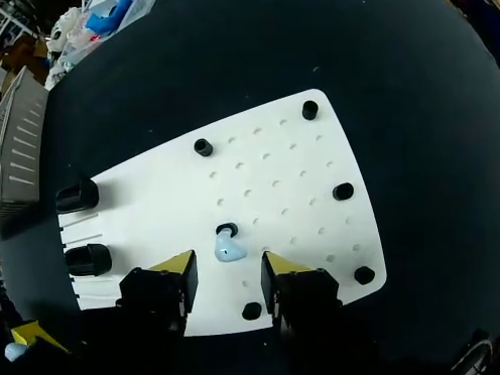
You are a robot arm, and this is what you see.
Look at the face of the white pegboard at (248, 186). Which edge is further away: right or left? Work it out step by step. Normal (right, down, forward): (-0.14, -0.11, -0.98)
Result: the left edge
